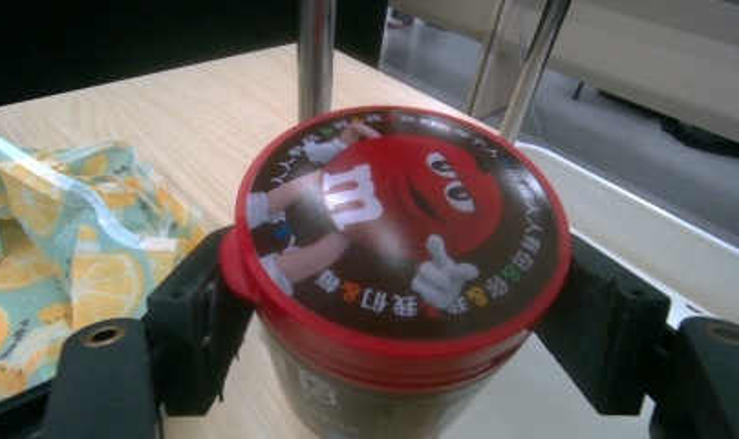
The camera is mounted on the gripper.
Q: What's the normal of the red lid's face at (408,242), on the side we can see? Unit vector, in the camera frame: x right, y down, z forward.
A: x=0.09, y=-0.62, z=-0.78
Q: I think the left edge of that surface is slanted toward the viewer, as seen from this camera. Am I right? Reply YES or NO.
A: YES
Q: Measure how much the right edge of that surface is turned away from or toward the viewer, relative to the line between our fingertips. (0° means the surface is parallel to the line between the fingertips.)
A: away from the viewer by 2 degrees
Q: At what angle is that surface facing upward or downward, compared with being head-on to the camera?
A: upward by 36 degrees
